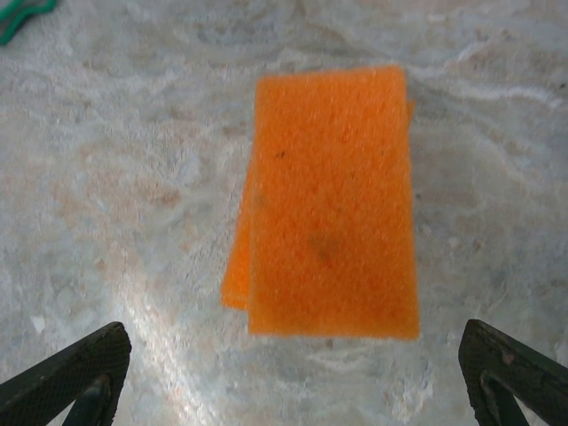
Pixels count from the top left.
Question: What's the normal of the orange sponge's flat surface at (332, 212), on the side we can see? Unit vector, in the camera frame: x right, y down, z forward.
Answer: (-0.22, -0.22, -0.95)

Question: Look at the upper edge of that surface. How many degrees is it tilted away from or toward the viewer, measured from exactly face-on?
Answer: 13° away

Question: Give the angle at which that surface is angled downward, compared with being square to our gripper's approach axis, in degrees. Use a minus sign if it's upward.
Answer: -39

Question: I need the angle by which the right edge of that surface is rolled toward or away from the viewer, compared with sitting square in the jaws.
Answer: 11° toward

